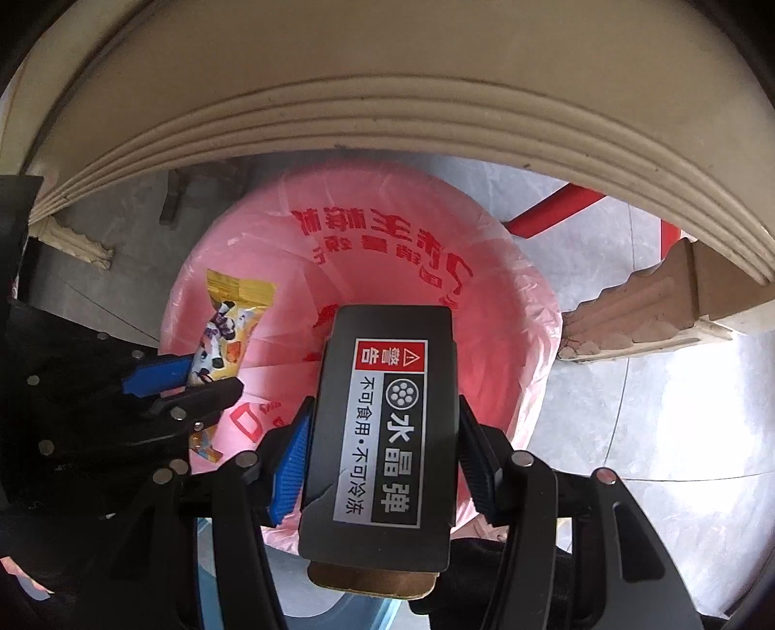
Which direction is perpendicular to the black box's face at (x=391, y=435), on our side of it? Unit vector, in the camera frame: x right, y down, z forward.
[-0.08, -0.55, -0.83]
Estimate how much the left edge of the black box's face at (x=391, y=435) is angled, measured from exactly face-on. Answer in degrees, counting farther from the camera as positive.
4
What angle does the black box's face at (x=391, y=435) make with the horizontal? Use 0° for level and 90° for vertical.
23 deg
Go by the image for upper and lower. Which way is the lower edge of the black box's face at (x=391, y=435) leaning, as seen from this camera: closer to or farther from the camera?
closer
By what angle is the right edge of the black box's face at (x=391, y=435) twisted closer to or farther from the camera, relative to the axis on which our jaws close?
6 deg closer
